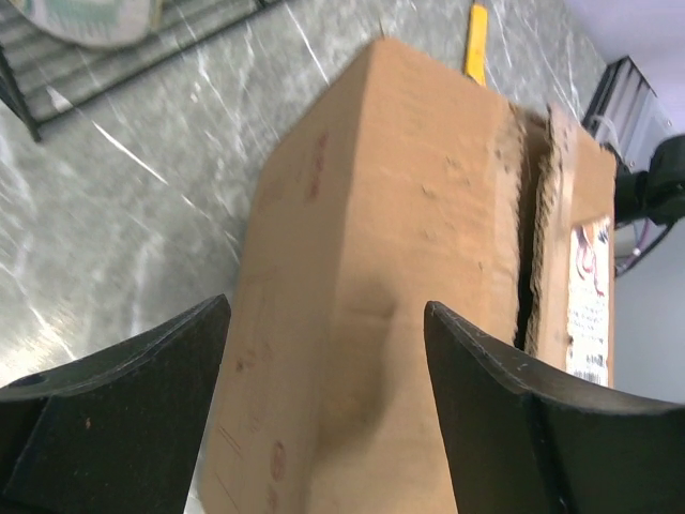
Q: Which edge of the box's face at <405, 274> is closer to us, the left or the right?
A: Left
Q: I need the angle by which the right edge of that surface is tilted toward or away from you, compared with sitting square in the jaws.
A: Away by 26°
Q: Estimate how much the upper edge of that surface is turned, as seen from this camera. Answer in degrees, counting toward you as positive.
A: -8
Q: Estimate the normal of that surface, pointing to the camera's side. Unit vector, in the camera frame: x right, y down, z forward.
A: (0.43, -0.15, -0.89)
